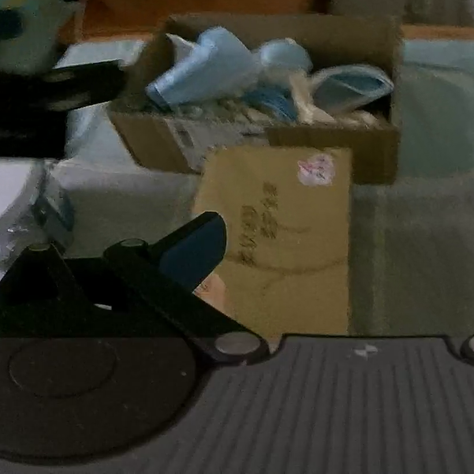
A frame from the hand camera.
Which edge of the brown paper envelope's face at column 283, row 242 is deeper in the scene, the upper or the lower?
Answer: The upper edge.
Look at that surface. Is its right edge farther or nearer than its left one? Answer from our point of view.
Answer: Nearer.
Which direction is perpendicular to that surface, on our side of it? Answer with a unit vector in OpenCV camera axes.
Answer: [-0.21, -0.52, -0.83]
